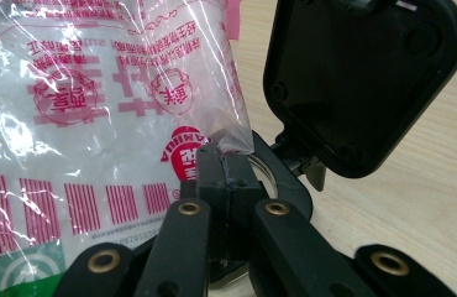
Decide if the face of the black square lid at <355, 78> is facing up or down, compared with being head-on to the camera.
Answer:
Down
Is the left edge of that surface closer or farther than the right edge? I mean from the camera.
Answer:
Farther
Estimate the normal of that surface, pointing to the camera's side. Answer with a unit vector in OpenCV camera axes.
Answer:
(-0.88, 0.32, -0.36)
